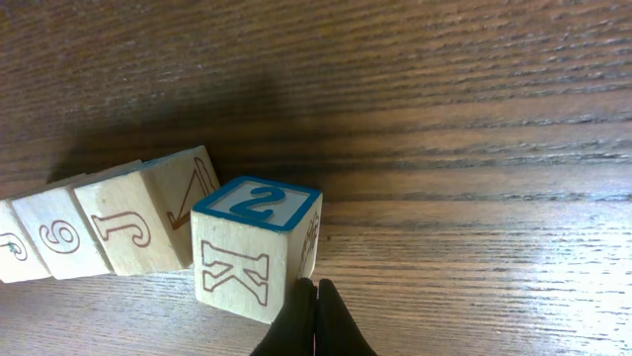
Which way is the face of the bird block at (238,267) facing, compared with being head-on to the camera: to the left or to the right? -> To the left
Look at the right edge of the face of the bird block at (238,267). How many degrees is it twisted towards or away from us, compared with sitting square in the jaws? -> 14° towards us
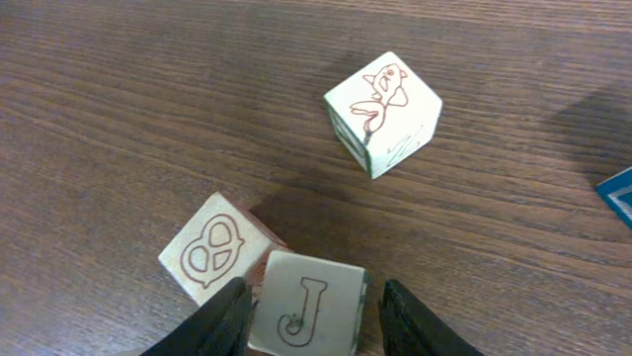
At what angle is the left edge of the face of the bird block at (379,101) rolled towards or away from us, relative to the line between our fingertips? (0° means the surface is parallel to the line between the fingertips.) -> 11° away from us
